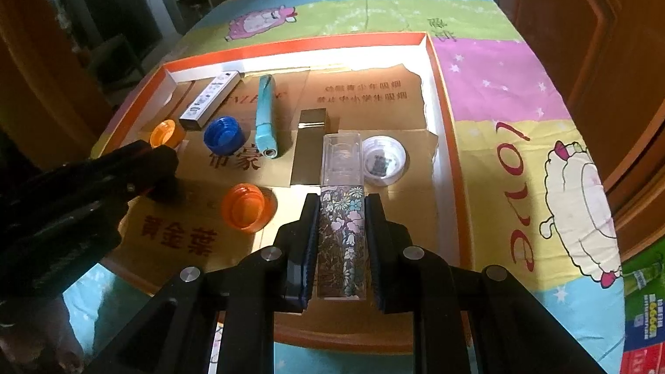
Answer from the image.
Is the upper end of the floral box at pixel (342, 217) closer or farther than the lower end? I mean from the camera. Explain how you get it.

Ends: upper (341, 132); lower (343, 300)
Axis, lower to upper (right, down, forward): [0.01, -0.89, 0.46]
Result: Farther

